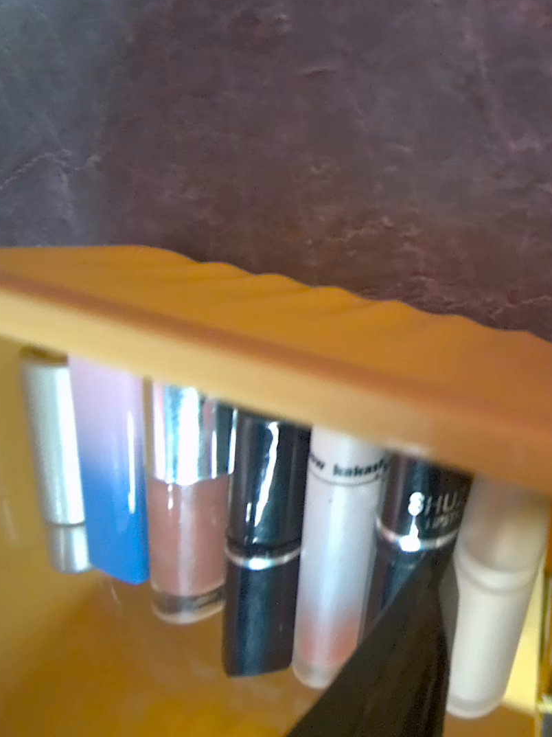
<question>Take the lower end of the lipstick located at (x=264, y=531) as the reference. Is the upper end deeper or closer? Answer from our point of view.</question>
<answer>closer</answer>
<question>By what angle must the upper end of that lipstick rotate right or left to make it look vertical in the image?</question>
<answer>turn it 3° left</answer>
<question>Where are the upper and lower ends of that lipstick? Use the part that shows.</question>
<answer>(x=270, y=407) and (x=258, y=676)</answer>
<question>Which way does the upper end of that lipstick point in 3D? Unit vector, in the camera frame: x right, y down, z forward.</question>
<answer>[0.02, -0.93, -0.37]</answer>
